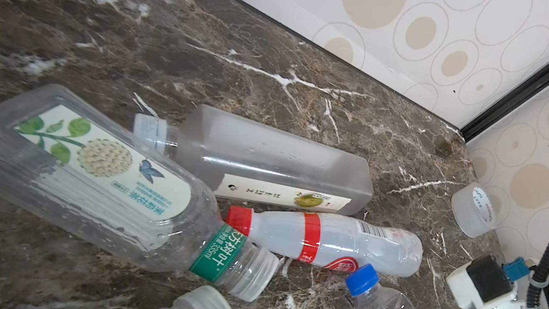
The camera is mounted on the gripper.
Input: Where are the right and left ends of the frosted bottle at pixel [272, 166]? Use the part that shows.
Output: [372, 194] and [133, 128]
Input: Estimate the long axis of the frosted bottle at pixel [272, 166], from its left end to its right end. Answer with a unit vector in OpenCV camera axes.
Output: x=0.93, y=0.24, z=0.29
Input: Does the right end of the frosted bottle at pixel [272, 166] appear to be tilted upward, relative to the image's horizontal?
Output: no
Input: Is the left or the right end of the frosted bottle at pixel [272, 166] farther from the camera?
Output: right
